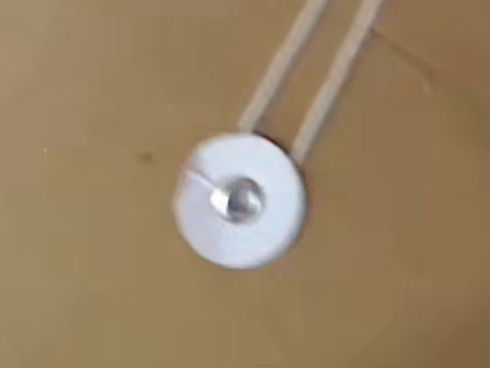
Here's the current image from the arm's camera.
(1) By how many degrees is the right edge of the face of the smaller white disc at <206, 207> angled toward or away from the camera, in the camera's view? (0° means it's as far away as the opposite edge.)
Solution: 5 degrees toward
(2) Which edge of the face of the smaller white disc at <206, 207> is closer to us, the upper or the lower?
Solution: upper
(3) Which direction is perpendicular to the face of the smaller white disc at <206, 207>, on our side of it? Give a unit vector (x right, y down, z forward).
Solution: [-0.04, 0.24, -0.97]
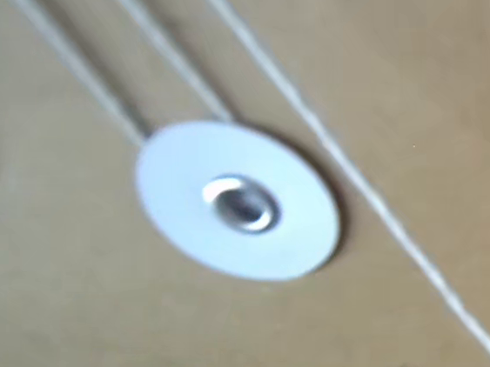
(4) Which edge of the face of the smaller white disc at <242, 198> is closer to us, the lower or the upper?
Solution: upper
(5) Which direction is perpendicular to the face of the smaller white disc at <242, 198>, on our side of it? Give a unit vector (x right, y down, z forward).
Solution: [-0.37, 0.46, -0.80]
